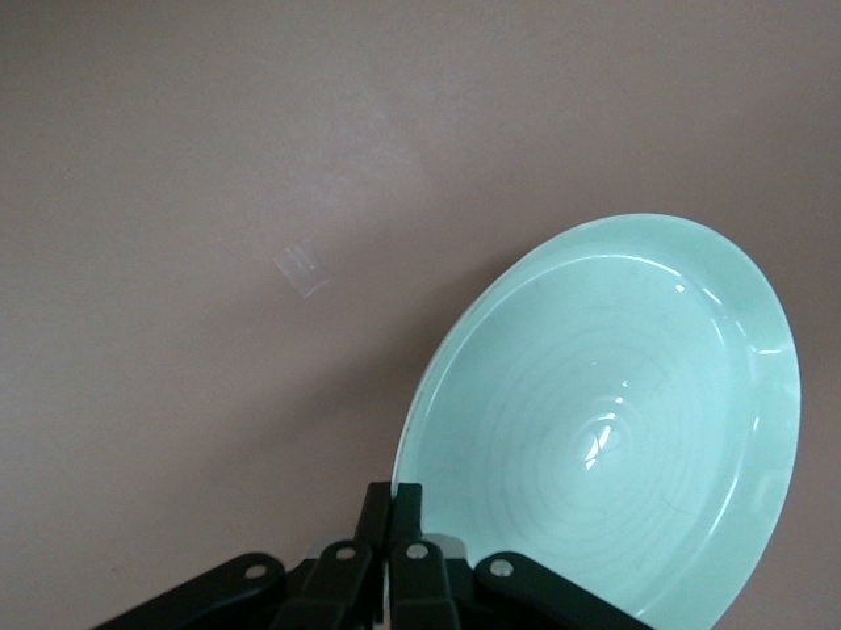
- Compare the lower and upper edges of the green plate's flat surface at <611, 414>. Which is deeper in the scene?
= lower
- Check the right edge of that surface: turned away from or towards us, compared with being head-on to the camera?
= away
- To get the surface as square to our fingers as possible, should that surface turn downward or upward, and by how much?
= turn it up by 7°
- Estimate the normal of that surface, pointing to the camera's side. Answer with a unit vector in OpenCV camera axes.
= x=0.28, y=0.18, z=-0.94
